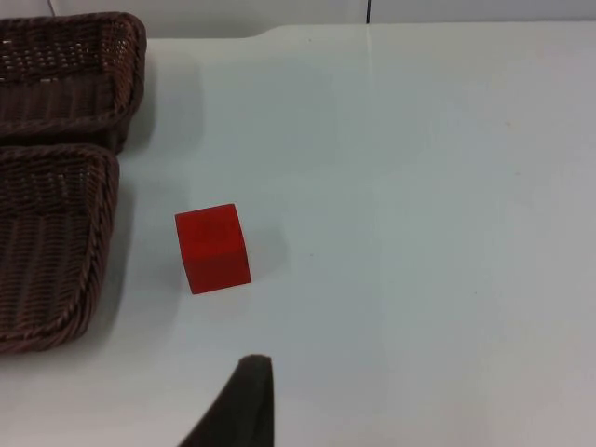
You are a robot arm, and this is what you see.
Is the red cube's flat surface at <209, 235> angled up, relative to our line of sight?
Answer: yes
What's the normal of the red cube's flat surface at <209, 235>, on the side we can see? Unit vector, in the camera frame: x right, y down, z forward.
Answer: (-0.01, -0.65, -0.76)
